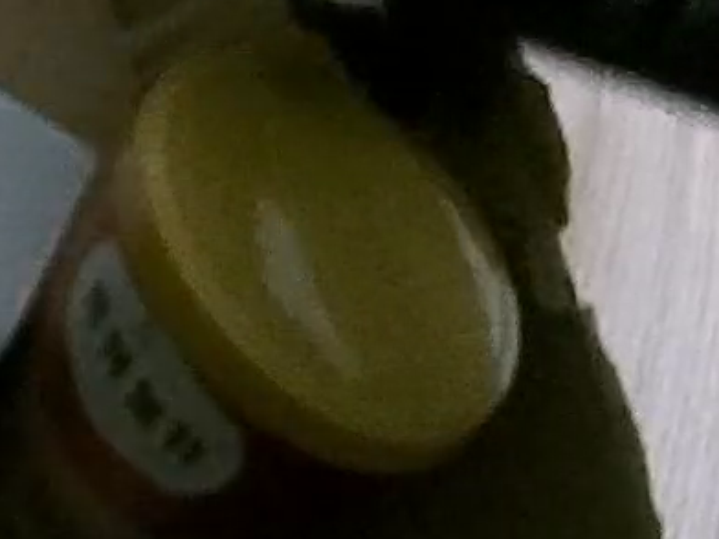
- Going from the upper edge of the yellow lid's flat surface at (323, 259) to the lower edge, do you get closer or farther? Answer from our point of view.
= closer
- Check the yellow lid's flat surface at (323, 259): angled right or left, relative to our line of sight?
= right
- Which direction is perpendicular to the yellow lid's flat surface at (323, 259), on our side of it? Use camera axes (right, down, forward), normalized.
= (0.55, -0.55, -0.62)
